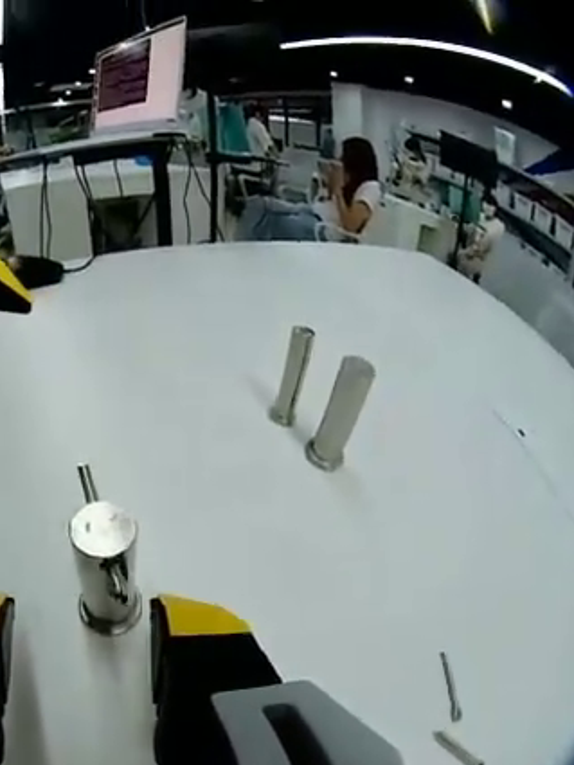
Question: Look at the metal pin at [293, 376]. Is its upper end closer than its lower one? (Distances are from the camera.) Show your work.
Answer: Ends: upper [304, 326]; lower [279, 424]
Axis, lower to upper (right, down, forward): x=0.24, y=-0.82, z=-0.52
Result: Yep.

